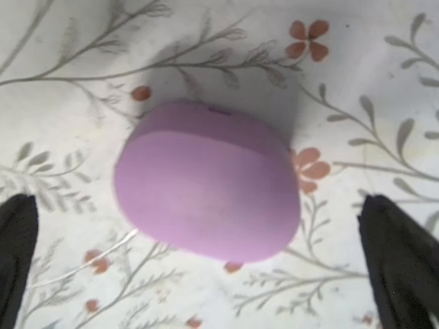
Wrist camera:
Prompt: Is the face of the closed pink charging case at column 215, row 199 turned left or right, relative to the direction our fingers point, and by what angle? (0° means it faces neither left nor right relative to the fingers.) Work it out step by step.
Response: Normal (right, down, forward): (-0.09, 0.54, -0.84)
Fingers: (-0.03, -0.74, 0.67)
Result: left by 8°

